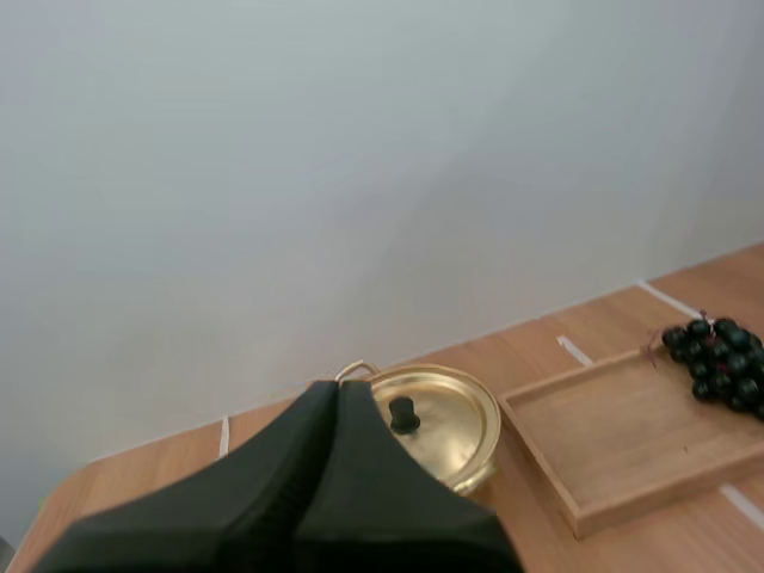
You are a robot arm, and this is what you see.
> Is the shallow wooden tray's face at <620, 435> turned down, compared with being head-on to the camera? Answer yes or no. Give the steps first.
Normal (right, down, forward): (-0.24, -0.87, -0.44)
Result: No.
